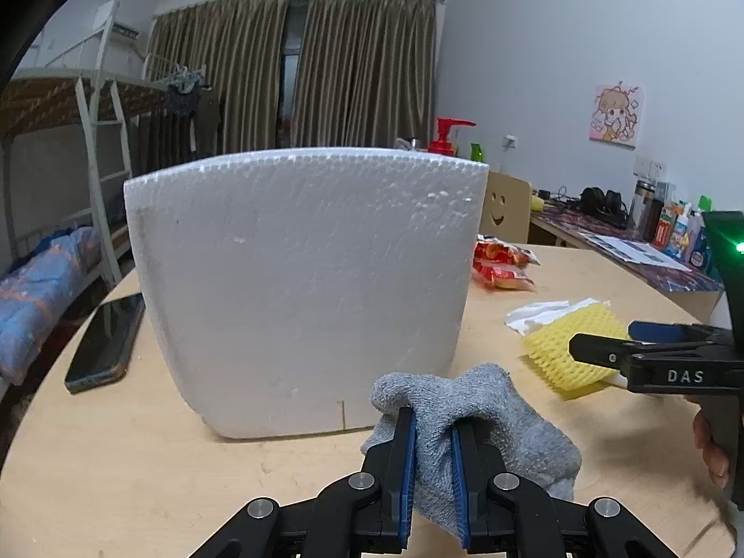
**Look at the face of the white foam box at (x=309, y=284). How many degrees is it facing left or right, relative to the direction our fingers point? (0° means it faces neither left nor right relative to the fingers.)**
Right by 20°

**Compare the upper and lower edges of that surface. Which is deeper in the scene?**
The lower edge

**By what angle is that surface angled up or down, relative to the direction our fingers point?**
Down by 19°

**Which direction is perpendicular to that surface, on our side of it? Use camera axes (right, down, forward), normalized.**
x=0.18, y=0.41, z=-0.90

